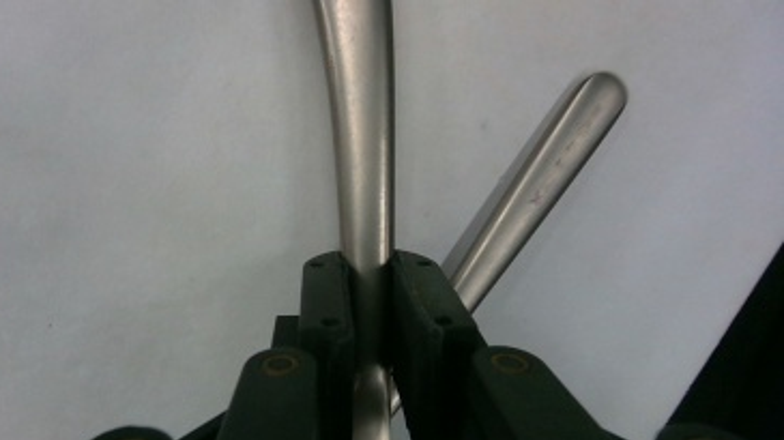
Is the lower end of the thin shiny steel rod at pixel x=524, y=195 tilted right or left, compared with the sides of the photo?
left
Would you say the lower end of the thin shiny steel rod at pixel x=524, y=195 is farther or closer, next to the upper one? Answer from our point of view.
closer
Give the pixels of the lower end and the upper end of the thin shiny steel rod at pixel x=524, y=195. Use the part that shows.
x=450, y=296 and x=612, y=76
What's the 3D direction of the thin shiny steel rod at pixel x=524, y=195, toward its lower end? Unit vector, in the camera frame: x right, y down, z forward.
[-0.58, 0.81, -0.10]
